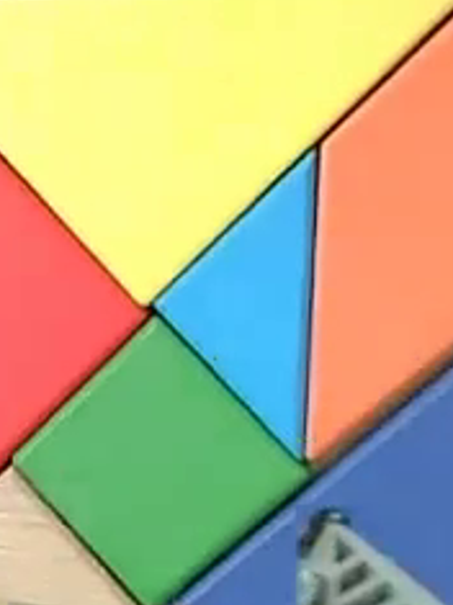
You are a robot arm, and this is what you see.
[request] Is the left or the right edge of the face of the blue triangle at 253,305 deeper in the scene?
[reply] left
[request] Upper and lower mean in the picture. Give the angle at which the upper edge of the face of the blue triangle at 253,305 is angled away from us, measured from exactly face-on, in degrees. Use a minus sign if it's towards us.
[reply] -5
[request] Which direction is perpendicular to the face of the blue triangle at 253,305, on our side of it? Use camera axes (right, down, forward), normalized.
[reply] [-0.19, 0.08, -0.98]
